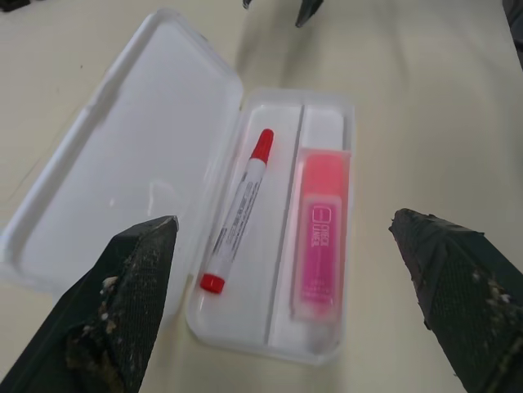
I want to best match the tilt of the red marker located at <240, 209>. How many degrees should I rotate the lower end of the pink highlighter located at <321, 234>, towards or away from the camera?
turn it 1° towards the camera
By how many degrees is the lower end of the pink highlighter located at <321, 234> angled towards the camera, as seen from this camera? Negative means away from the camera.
26
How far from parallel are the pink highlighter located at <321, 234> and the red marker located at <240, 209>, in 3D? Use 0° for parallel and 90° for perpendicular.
8°
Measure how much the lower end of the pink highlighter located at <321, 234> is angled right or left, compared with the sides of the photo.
4° left
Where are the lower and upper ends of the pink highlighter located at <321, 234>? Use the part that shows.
<315, 321> and <327, 151>
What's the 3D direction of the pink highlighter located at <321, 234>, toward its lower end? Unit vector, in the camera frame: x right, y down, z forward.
[-0.15, 0.86, -0.49]
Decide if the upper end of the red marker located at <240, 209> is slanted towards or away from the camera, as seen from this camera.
away
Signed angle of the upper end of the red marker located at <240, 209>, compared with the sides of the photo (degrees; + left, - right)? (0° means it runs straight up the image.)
-20
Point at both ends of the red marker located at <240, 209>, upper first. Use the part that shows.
<269, 129> and <210, 291>
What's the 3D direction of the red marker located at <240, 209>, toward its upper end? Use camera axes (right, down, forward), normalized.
[0.28, -0.83, 0.49]
